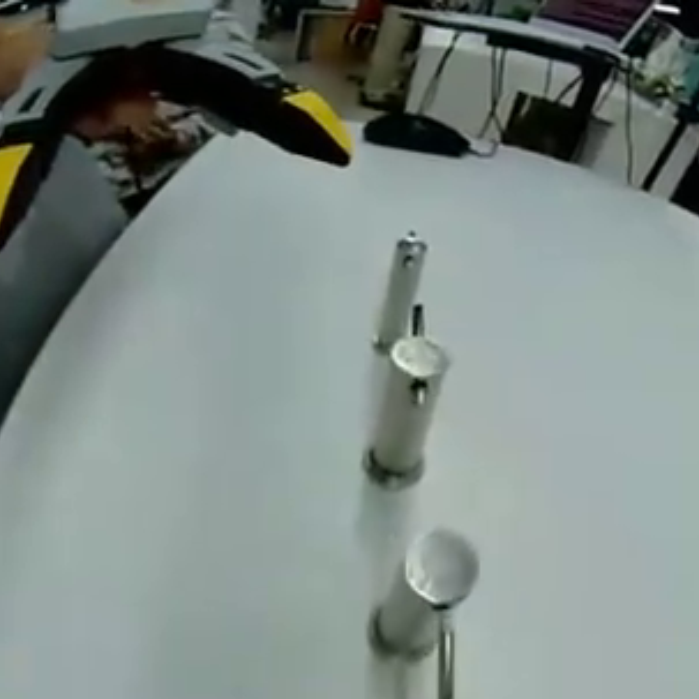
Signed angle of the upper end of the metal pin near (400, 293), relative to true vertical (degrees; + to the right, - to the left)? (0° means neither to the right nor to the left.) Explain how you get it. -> Ends: upper (415, 234); lower (385, 352)
Axis, lower to upper (right, down, forward): (0.09, -0.71, -0.69)
Up: (0.07, -0.73, -0.67)
Result: 1
